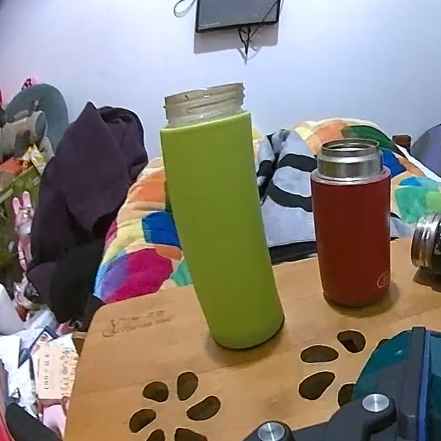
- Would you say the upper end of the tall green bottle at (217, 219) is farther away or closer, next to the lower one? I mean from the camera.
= Closer
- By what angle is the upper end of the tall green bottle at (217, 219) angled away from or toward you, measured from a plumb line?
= Away by 1°
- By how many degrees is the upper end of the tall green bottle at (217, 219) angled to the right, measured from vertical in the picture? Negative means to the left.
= -12
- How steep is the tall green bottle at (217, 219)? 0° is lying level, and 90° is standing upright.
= 89°
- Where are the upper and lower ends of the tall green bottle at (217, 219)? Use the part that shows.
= (199, 88) and (256, 346)
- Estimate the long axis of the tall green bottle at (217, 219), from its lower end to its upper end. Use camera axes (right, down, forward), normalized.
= [-0.23, -0.90, -0.36]
